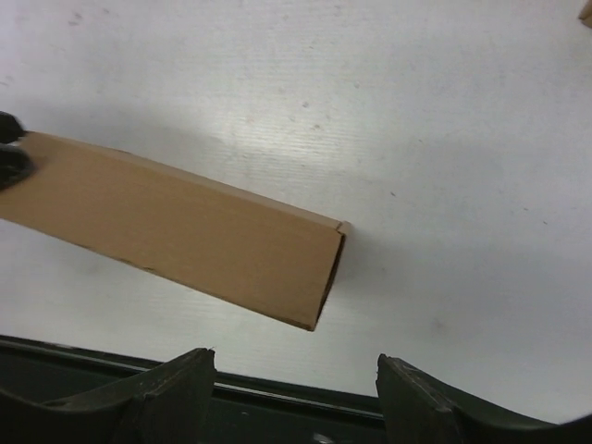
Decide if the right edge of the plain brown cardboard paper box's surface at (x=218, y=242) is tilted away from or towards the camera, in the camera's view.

towards

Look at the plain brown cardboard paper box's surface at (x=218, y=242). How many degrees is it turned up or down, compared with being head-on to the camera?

up by 12°

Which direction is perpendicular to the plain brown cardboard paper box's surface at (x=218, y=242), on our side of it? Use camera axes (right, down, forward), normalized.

x=-0.08, y=-0.25, z=-0.96

